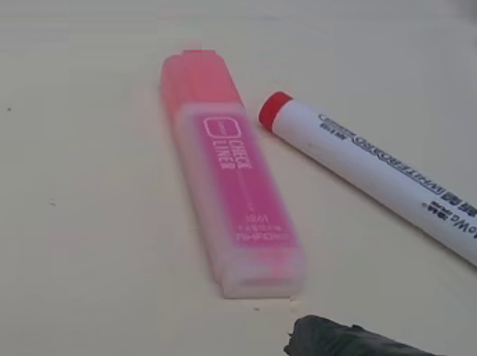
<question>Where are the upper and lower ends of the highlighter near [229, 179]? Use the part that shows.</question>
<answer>[184, 49] and [271, 303]</answer>
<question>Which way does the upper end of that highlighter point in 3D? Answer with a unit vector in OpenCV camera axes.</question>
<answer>[-0.25, -0.68, 0.69]</answer>
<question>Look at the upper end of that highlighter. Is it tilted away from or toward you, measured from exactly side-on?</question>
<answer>Away</answer>
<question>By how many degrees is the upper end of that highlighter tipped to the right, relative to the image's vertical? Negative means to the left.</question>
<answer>-19</answer>
